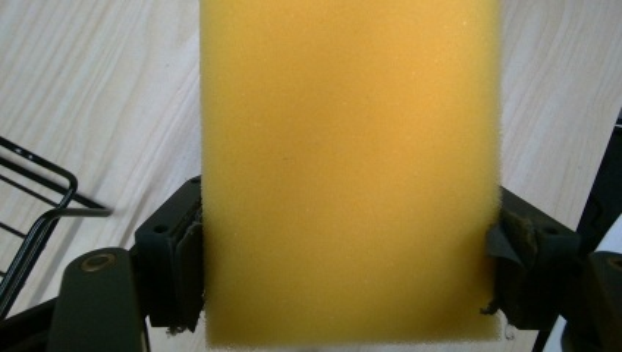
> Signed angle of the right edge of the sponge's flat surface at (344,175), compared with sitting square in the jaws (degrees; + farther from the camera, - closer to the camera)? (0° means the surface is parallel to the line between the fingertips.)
1
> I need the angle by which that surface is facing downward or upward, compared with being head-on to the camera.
Downward by 4 deg
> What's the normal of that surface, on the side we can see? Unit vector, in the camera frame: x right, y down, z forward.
(0.02, 0.08, -1.00)
